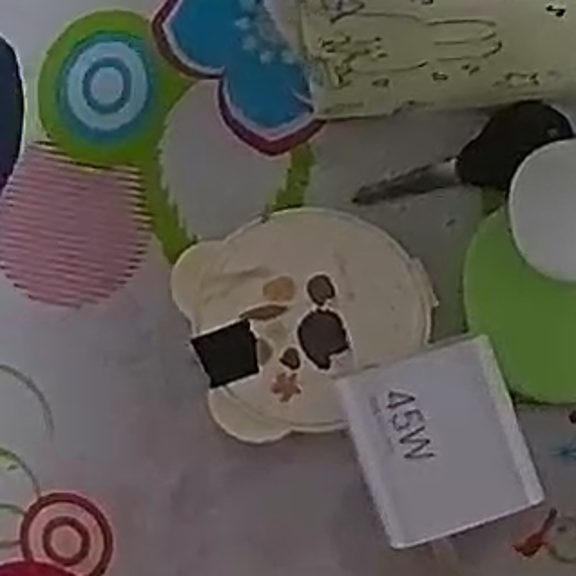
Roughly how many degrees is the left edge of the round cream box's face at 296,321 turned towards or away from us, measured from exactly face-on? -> Away by 4°
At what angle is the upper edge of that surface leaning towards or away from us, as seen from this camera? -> Away by 9°
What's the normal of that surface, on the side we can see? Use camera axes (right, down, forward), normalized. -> (-0.08, -0.18, -0.98)
